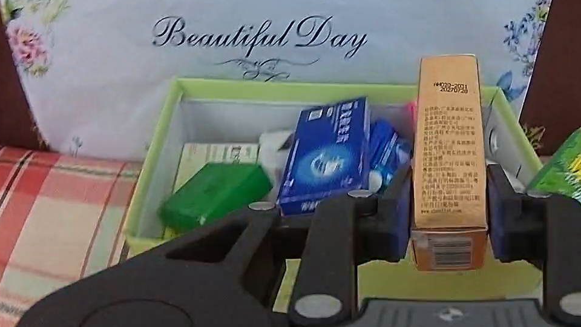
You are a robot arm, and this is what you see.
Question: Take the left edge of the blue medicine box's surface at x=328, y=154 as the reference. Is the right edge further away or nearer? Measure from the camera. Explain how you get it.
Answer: Normal (right, down, forward): [-0.36, -0.75, -0.55]
Result: Nearer

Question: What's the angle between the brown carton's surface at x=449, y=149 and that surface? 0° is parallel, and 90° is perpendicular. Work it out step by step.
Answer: Normal (right, down, forward): [-0.30, -0.52, -0.80]
Other normal: [-0.36, -0.75, -0.55]
Result: 20°

